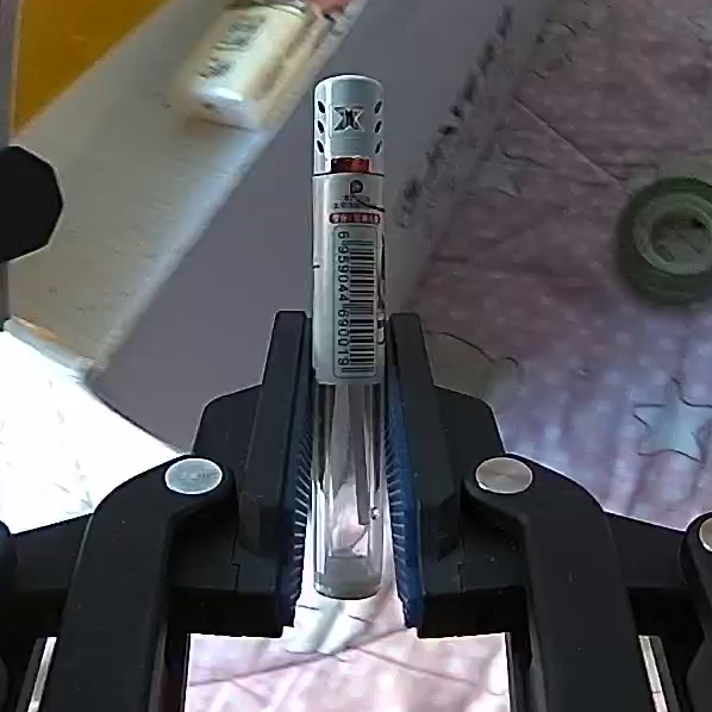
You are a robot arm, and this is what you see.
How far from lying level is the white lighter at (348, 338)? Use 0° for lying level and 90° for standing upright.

28 degrees

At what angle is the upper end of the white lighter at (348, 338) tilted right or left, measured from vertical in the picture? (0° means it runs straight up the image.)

0 degrees

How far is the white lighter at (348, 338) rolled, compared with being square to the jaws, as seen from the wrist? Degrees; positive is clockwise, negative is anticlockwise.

-1

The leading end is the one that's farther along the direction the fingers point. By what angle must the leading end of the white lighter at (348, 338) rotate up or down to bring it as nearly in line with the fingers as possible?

Turn it down by 64 degrees

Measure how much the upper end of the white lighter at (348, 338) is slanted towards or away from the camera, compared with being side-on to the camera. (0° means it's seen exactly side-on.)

Towards by 4 degrees

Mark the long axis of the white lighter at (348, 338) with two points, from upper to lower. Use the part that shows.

(346, 75) and (350, 598)

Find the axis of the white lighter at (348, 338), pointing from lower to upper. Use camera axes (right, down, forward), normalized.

(-0.01, -1.00, -0.09)

